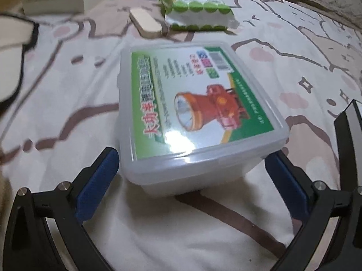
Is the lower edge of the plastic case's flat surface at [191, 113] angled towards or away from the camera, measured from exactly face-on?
towards
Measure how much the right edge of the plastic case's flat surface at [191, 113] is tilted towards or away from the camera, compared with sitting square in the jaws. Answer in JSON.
{"direction": "away", "degrees": 4}
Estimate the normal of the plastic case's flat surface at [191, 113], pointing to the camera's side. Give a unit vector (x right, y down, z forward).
x=0.04, y=-0.47, z=-0.88
